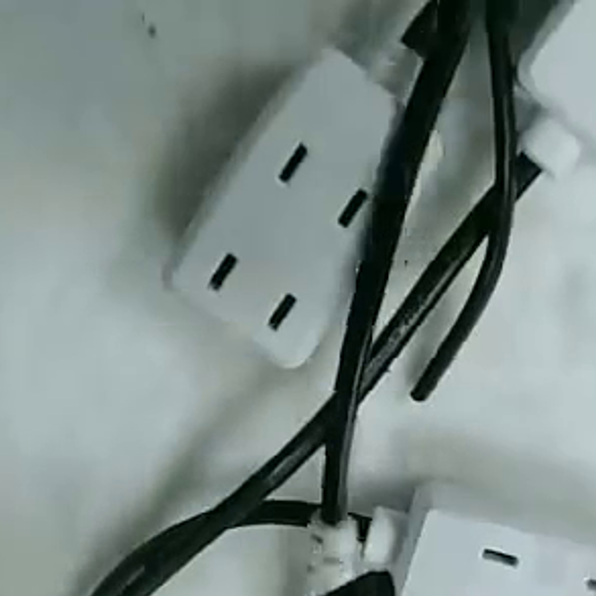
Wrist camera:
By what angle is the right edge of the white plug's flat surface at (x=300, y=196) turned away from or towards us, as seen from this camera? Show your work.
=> Normal (right, down, forward): (-0.06, 0.15, -0.99)
Result: Towards us by 3 deg
